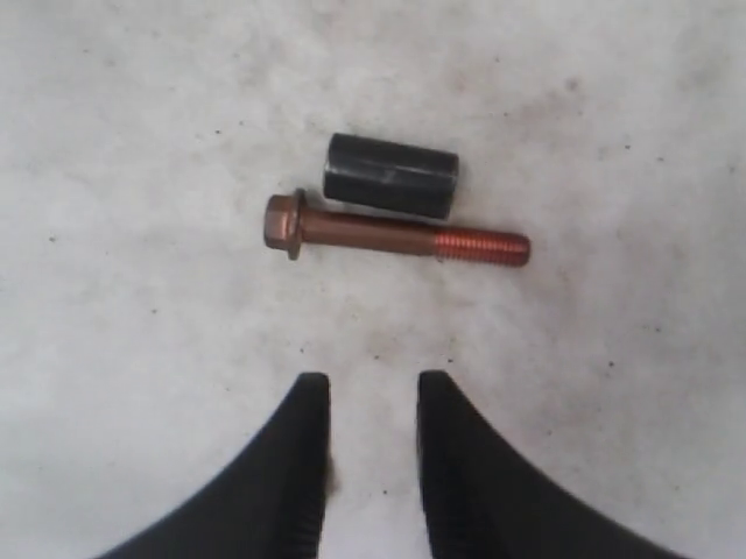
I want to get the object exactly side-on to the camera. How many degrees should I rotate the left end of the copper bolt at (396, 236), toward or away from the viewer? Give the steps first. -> Ends: left (264, 220); right (530, 252)
Axis, right to left (right, down, forward): [-0.99, -0.12, -0.02]
Result: Turn it away from the viewer by 3 degrees.
